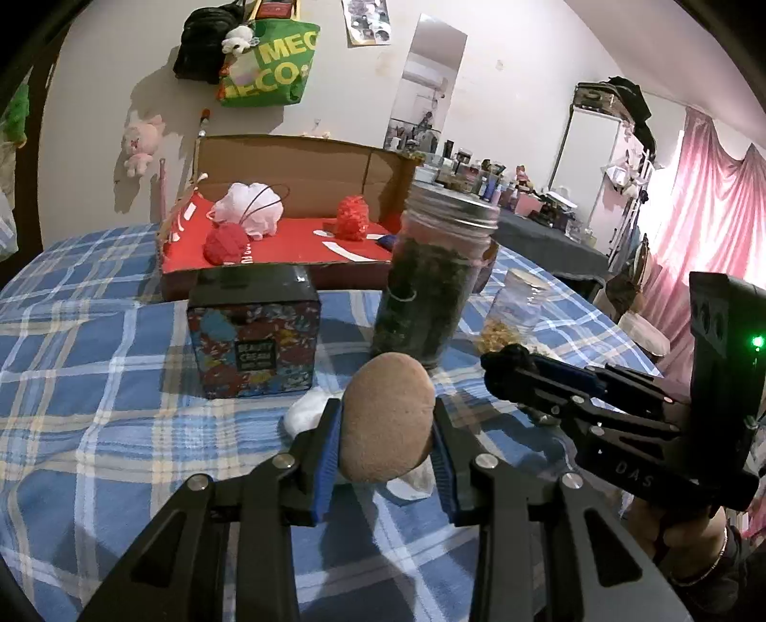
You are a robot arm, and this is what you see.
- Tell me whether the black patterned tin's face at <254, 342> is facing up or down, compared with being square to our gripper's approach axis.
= down
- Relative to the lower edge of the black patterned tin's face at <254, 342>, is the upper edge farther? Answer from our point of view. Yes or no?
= no
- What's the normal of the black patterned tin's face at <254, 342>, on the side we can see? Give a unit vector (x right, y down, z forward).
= (0.39, 0.56, -0.73)
